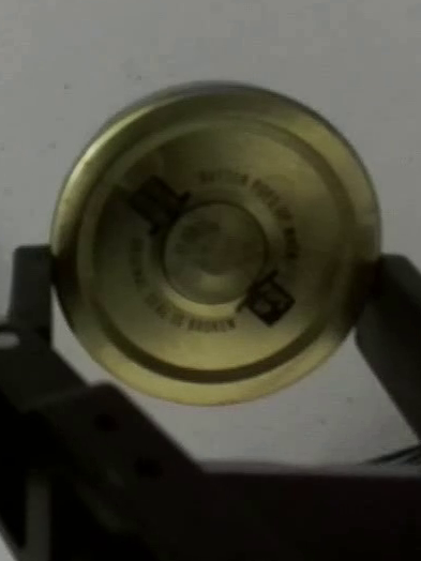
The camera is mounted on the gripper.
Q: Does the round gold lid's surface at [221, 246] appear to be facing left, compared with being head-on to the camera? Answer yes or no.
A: No.
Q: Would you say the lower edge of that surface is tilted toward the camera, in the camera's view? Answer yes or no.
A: No.
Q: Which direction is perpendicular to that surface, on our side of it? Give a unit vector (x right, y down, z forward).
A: x=0.14, y=0.32, z=-0.94
